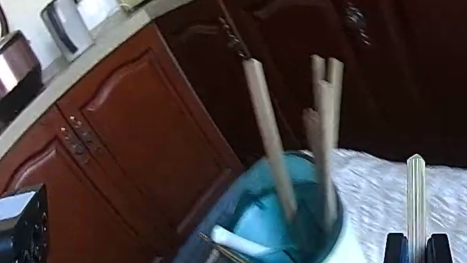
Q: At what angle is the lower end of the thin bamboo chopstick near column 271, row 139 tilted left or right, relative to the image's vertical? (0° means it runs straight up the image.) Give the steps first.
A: Ends: lower column 294, row 220; upper column 251, row 58
Result: 15° right
